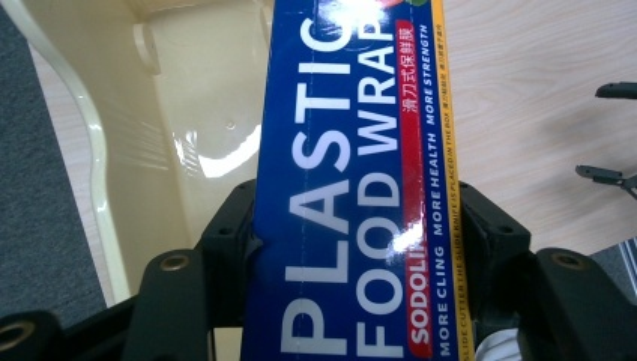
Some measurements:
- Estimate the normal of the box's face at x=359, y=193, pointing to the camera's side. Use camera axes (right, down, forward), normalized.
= (0.01, -0.28, -0.96)
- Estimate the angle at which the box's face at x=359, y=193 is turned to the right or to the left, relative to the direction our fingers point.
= 0°
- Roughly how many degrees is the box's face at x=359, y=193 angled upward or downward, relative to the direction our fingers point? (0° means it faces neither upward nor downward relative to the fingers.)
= upward by 34°
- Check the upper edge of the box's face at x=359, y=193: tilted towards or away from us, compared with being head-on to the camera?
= away from us
